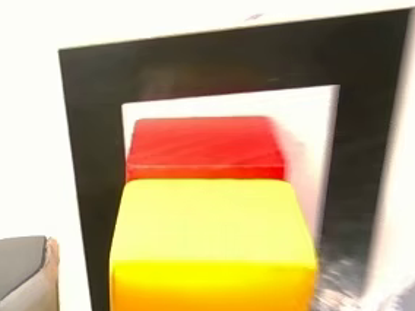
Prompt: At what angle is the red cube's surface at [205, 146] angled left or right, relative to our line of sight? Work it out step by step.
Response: Normal (right, down, forward): (0.03, -0.93, -0.37)
Result: right by 5 degrees

